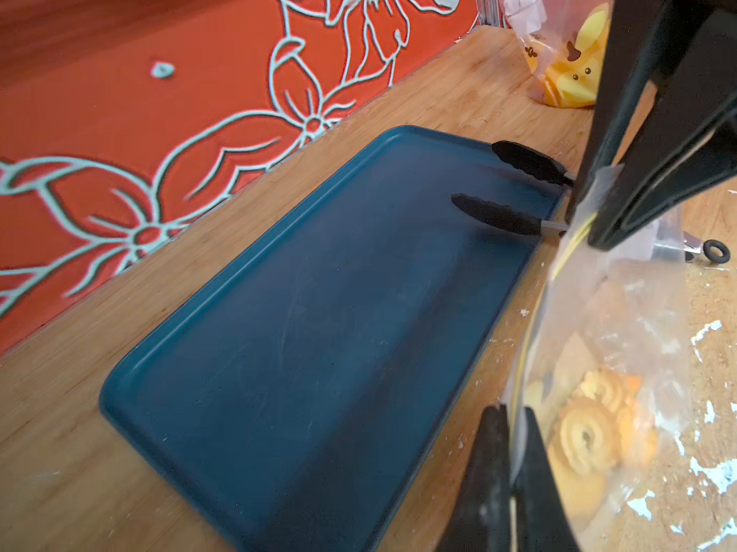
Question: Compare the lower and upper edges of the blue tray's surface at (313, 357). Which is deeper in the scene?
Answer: Upper

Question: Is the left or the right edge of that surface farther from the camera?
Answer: Left

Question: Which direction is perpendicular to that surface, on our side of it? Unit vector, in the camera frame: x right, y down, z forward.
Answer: [-0.37, -0.60, -0.71]

